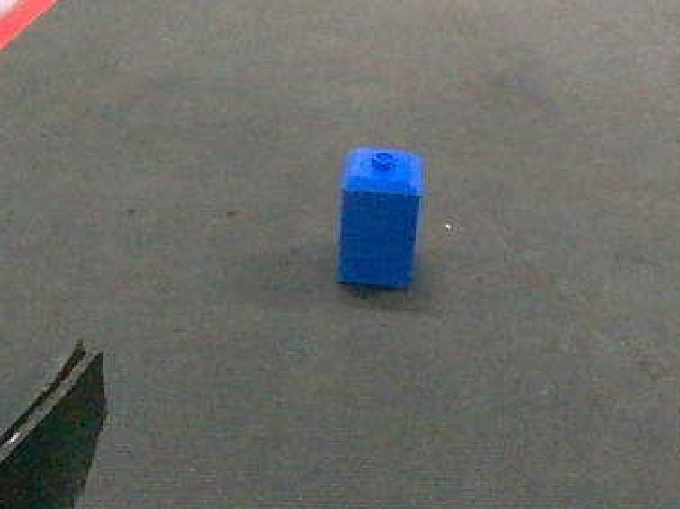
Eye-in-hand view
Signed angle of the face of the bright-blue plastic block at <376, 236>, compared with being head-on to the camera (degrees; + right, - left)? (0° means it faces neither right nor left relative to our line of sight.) -3
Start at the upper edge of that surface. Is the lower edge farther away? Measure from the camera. yes
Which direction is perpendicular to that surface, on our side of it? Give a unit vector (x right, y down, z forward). x=-0.09, y=0.58, z=-0.81
